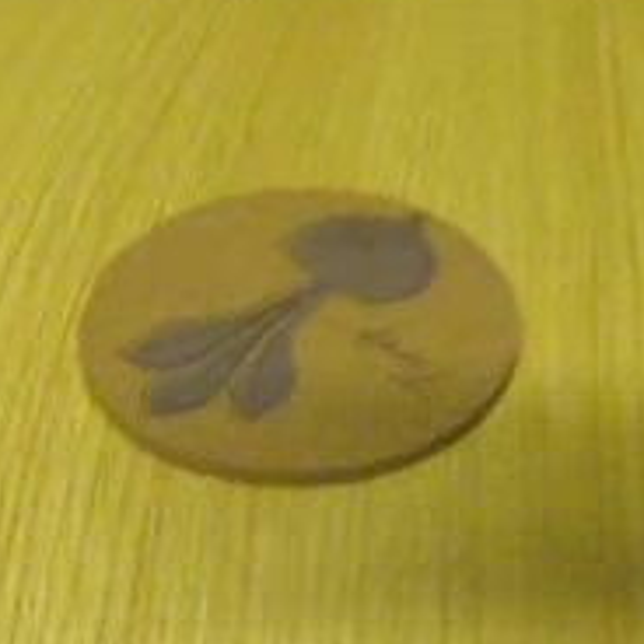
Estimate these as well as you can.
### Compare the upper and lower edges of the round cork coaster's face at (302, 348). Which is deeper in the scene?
upper

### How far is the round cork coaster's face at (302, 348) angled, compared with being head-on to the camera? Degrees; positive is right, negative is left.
4

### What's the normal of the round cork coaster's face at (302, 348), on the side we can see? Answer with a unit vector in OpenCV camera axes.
x=0.07, y=-0.68, z=-0.73

